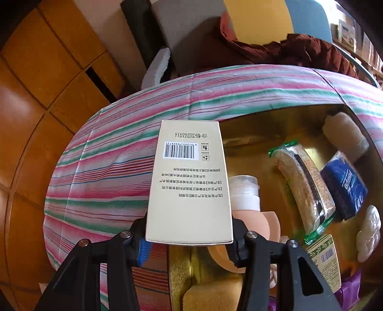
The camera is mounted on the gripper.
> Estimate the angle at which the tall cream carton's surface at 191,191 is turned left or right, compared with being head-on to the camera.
3 degrees right.
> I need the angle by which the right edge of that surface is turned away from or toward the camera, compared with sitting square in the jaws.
1 degree away from the camera.
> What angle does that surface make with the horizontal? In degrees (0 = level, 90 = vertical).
22 degrees.
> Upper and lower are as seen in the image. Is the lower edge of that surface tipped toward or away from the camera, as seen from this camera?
Toward the camera.
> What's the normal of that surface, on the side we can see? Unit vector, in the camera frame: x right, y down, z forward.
(0.05, -0.62, -0.78)
